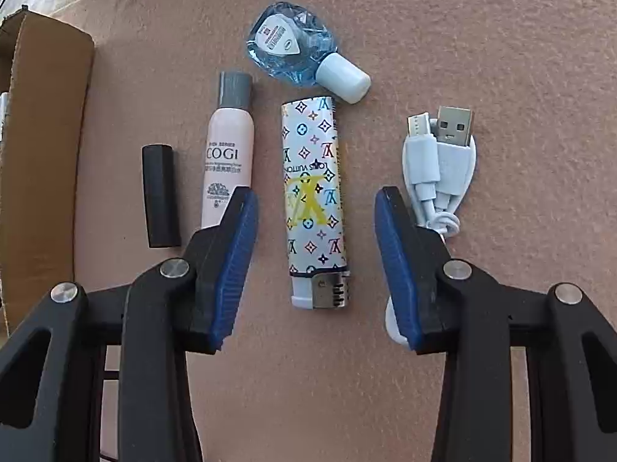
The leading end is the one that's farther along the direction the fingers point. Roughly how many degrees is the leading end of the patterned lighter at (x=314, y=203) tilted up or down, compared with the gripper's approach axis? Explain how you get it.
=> Ends: upper (x=308, y=97); lower (x=321, y=309)
Axis, lower to upper (right, down, forward): (-0.06, -0.99, -0.08)
Fingers: (0.01, -0.57, 0.82)
Result: 60° up
